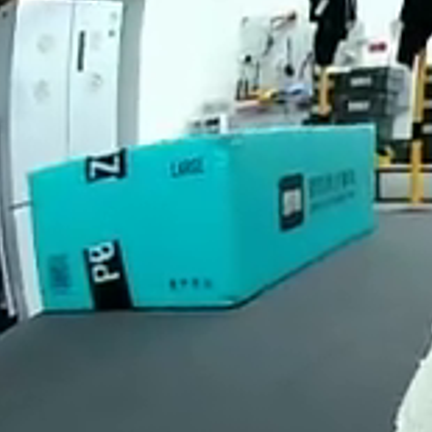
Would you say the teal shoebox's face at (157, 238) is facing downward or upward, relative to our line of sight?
Downward.
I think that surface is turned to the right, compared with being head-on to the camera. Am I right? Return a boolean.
False
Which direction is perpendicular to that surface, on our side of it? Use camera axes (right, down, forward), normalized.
x=-0.53, y=0.16, z=-0.84
